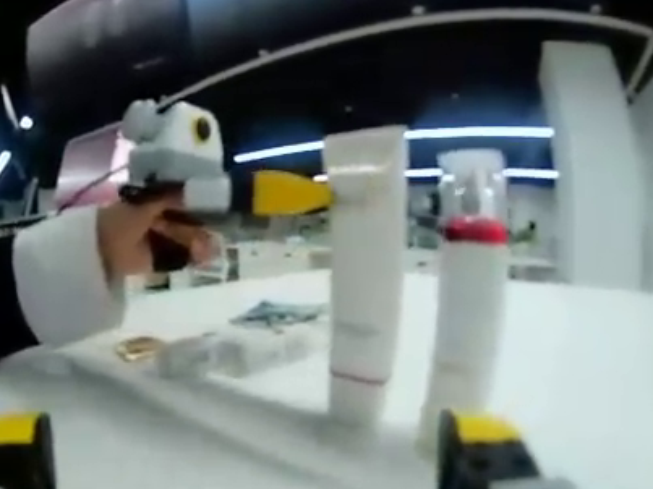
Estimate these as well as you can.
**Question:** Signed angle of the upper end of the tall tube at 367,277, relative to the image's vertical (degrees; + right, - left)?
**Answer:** 2

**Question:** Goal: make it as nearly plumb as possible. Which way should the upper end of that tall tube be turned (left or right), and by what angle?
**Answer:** Turn it left by 1°

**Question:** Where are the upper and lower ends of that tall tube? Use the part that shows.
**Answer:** 365,126 and 353,427

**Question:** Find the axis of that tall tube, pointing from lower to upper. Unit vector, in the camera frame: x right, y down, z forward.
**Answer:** (0.02, -1.00, 0.02)

